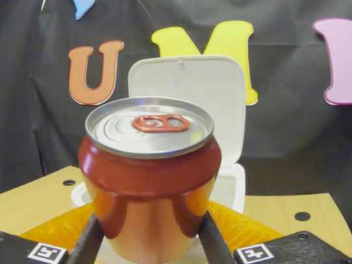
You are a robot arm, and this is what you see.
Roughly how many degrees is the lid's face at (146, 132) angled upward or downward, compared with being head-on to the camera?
up by 54°

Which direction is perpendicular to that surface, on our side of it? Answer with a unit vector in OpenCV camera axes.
x=0.08, y=-0.81, z=-0.58

